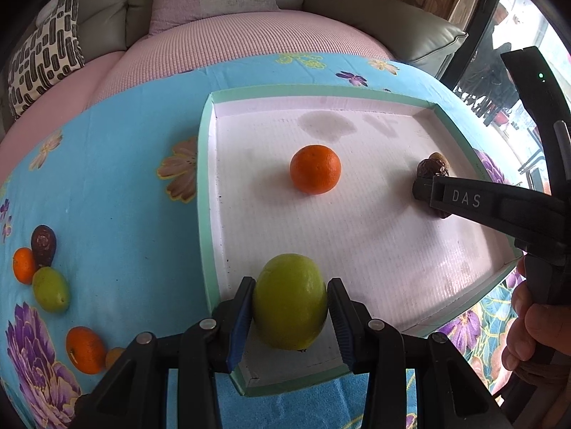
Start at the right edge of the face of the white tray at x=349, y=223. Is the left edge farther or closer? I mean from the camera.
closer
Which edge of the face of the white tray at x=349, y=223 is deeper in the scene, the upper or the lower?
the upper edge
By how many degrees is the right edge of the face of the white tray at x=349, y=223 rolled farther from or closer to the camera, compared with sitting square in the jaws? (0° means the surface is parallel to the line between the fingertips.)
farther from the camera by 5 deg
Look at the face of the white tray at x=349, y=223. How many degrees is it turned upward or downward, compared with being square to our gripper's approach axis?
upward by 40 deg
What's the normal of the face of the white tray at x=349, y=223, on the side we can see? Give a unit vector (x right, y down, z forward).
x=0.09, y=-0.46, z=-0.89
